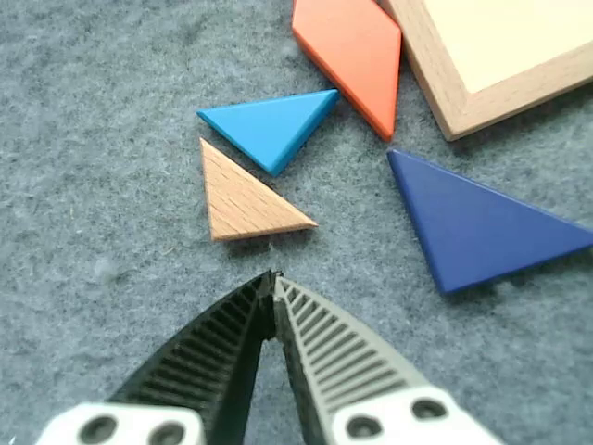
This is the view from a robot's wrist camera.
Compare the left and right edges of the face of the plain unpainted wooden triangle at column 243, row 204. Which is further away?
Left.
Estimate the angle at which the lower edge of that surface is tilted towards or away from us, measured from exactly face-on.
7 degrees towards.
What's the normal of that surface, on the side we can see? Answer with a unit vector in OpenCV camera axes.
[-0.14, -0.08, -0.99]
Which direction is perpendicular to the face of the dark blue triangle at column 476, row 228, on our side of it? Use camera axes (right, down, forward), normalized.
[-0.15, -0.10, -0.98]
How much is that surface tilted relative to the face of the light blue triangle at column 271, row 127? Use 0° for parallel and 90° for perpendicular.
1 degree.
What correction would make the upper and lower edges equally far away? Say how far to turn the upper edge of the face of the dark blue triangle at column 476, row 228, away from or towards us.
Turn it 5 degrees towards us.
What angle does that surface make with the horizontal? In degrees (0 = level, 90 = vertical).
0 degrees.
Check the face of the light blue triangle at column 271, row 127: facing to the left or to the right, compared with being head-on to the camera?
Left.
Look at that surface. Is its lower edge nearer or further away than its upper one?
Nearer.
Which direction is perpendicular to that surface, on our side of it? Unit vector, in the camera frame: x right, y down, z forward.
[-0.17, -0.09, -0.98]
